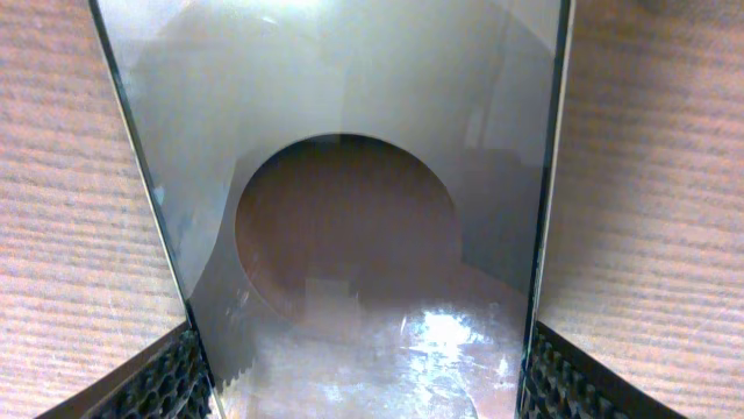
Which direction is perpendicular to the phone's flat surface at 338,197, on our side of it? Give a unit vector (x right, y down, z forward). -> [-0.04, 0.31, -0.95]
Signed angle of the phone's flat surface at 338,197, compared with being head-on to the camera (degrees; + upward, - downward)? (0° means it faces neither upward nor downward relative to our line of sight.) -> -16
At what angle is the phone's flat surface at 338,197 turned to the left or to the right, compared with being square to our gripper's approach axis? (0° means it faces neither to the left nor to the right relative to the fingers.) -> left by 2°
